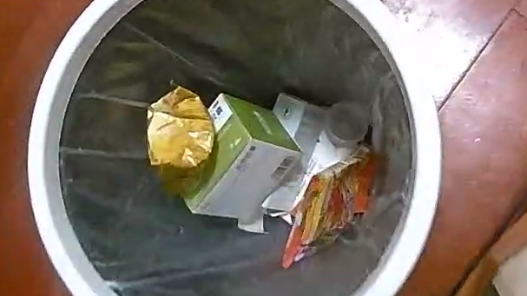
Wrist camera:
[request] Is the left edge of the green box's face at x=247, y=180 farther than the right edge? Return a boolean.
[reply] false
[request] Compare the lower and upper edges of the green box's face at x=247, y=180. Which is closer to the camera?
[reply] the upper edge
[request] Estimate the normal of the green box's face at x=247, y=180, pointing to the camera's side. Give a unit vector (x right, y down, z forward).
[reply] x=0.50, y=0.69, z=-0.53
